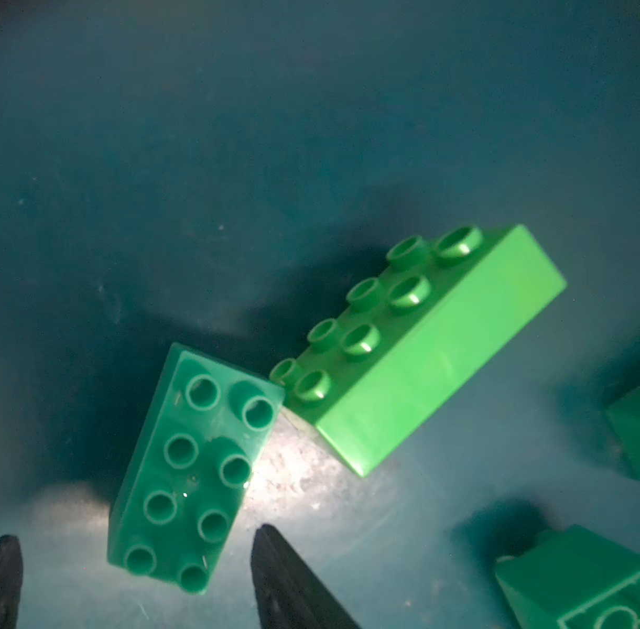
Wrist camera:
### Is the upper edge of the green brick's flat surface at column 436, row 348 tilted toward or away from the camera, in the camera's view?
toward the camera

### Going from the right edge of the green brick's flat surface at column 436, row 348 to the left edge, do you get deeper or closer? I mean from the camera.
closer

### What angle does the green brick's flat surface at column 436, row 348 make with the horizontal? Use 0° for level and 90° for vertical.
2 deg

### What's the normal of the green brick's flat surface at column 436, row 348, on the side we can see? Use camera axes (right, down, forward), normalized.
(0.51, 0.11, -0.85)

